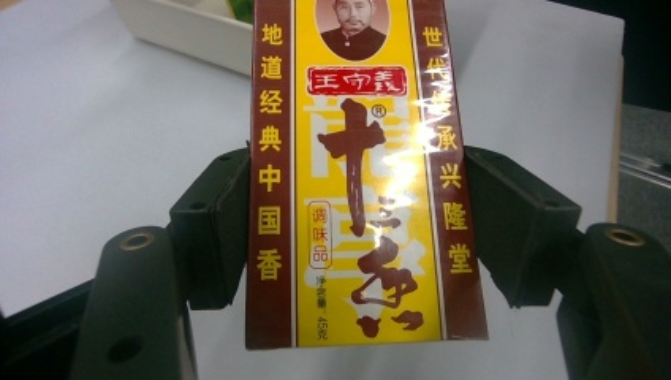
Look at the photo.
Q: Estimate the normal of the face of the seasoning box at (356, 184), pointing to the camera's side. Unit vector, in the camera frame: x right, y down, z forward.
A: x=0.05, y=-0.23, z=-0.97
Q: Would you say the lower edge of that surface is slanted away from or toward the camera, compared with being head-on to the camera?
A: toward
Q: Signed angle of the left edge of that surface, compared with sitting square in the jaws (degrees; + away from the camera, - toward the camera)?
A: -3
